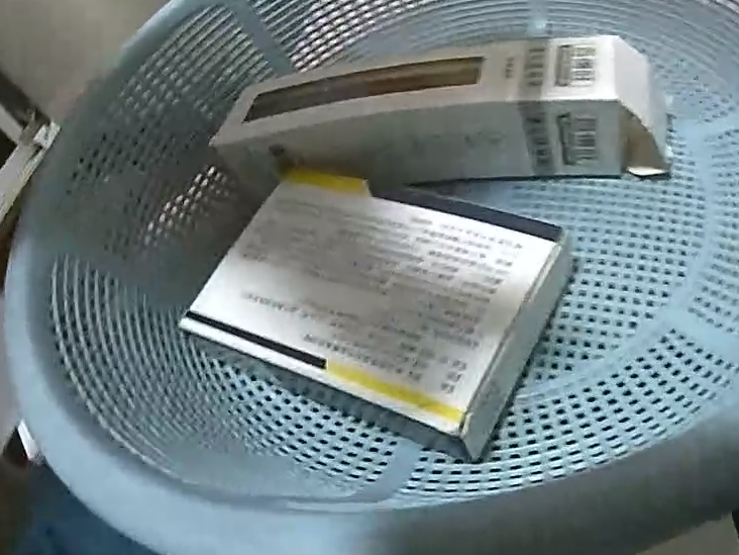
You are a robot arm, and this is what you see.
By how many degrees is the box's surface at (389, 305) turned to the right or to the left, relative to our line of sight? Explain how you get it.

Normal (right, down, forward): [-0.34, -0.57, -0.74]
Result: Left by 22°

